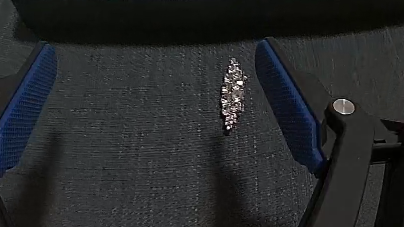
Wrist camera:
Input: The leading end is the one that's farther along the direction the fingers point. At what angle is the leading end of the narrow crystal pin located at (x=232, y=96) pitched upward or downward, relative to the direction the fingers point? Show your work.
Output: Ends: upper (x=235, y=57); lower (x=228, y=134)
Axis, lower to upper (right, down, forward): x=0.12, y=-0.95, z=0.29
Fingers: x=-0.14, y=-0.68, z=0.72
Result: 31 degrees up
